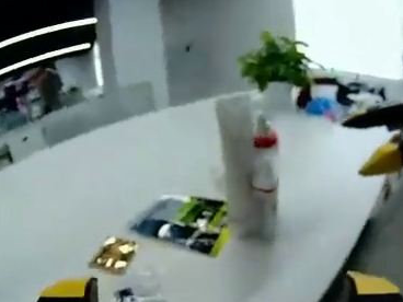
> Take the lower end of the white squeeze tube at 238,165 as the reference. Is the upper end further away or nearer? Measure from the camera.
nearer
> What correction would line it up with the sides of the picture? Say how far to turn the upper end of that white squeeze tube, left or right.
turn it right by 3°
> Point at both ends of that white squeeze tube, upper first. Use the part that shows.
234,94 and 240,236
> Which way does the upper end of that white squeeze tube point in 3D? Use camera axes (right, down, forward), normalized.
[-0.10, -0.95, -0.28]
